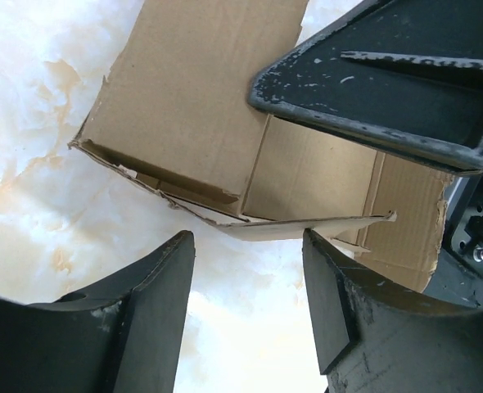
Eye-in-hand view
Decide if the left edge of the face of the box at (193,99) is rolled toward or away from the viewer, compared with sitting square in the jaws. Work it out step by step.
Normal (right, down, forward): x=0.26, y=-0.06, z=-0.96
Line between the fingertips: x=1.00, y=0.00, z=-0.03
Result: toward

